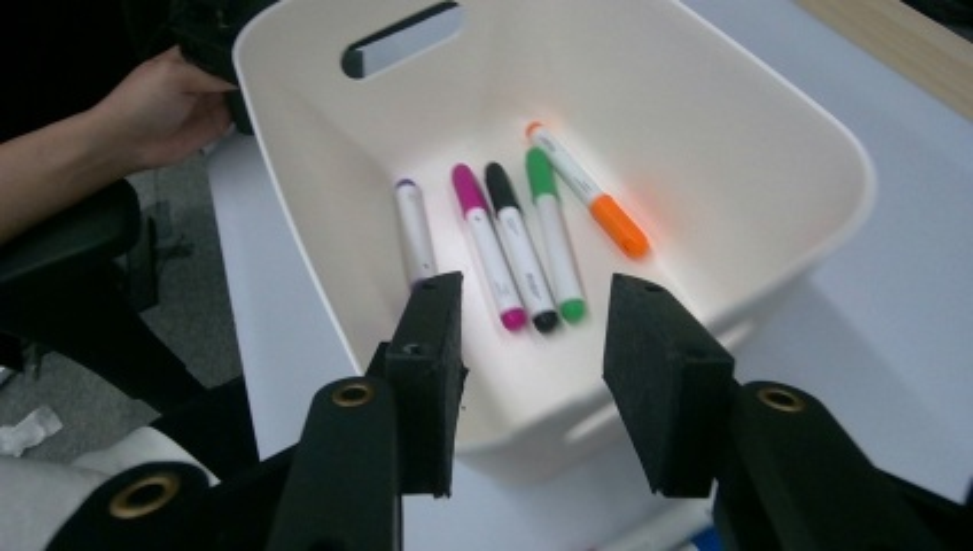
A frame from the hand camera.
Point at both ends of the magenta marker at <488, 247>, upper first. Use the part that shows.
<458, 164> and <517, 329>
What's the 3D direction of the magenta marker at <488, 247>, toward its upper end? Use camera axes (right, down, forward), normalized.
(-0.28, -0.80, 0.53)
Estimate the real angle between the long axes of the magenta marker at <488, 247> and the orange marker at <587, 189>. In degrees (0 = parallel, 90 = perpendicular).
11°
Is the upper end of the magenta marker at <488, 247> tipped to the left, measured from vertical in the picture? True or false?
true
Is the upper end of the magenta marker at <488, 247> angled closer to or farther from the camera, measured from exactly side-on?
farther from the camera
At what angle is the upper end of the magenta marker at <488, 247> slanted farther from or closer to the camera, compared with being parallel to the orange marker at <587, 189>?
farther from the camera by 2°
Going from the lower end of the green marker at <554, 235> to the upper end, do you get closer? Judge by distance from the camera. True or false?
false
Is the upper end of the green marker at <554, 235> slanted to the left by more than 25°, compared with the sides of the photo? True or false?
false
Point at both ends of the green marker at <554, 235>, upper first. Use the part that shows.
<533, 148> and <575, 322>
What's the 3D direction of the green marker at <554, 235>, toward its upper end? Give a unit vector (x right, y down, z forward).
(-0.13, -0.87, 0.48)
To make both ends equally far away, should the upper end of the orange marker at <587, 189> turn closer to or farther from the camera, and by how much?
turn it closer to the camera by 32°
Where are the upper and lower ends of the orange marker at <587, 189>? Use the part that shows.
<531, 124> and <642, 255>
